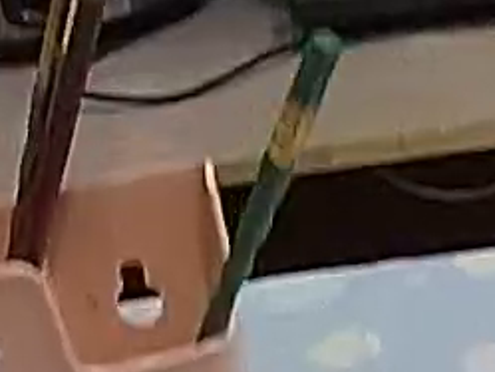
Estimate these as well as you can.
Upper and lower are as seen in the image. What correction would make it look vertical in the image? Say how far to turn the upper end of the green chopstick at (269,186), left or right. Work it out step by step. Ends: upper (330,31); lower (207,342)
Result: Turn it 22 degrees left
